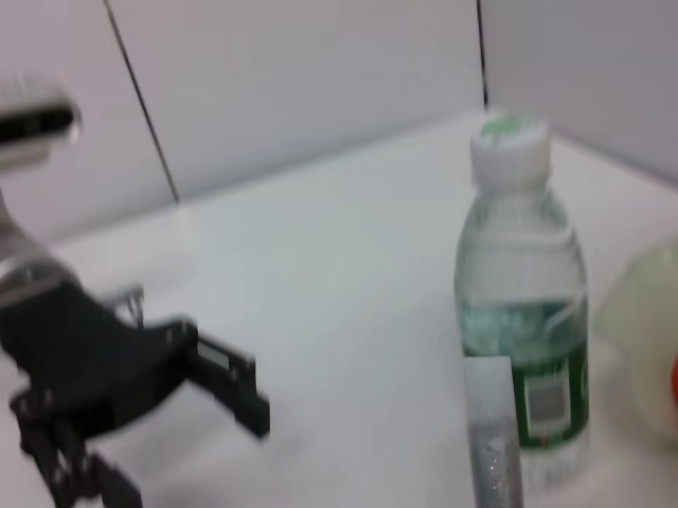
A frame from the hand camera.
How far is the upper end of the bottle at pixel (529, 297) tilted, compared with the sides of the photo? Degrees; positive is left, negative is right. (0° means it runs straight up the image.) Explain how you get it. Ends: upper (498, 118); lower (563, 489)
Result: 10
